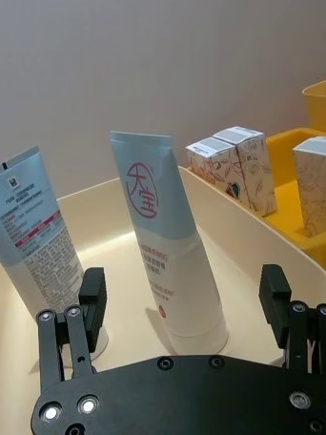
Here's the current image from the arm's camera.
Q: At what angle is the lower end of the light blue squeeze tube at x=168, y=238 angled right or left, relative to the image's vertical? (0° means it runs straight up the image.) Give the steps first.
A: Ends: lower x=201, y=356; upper x=137, y=124
Result: 15° right
